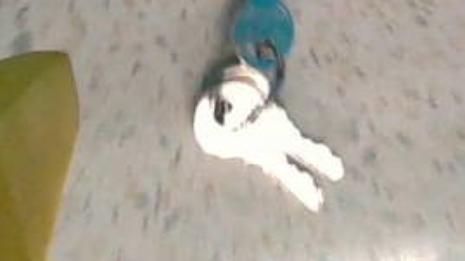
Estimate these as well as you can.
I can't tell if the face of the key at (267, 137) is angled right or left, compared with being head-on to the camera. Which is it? Right
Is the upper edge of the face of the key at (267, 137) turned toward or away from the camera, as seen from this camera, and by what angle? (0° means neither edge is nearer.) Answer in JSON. {"direction": "toward", "degrees": 22}
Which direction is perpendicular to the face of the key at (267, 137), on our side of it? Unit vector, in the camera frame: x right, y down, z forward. [0.27, 0.35, -0.90]
